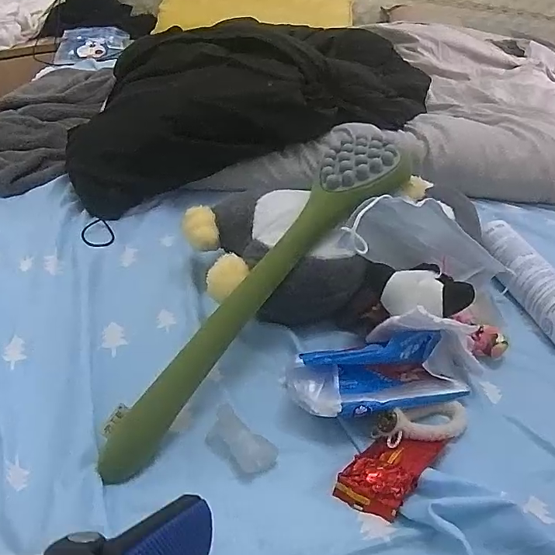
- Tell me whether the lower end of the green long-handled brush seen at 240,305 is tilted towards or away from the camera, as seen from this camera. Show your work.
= Ends: lower 105,481; upper 389,139
Axis, upper to lower (right, down, forward): [-0.56, 0.67, -0.48]
Result: Towards
